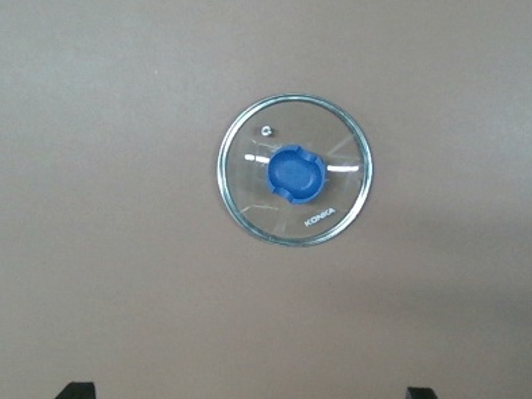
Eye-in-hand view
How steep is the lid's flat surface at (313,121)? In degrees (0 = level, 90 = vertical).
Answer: 0 degrees.
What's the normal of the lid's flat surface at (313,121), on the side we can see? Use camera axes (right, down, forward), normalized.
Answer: x=-0.04, y=0.08, z=-1.00
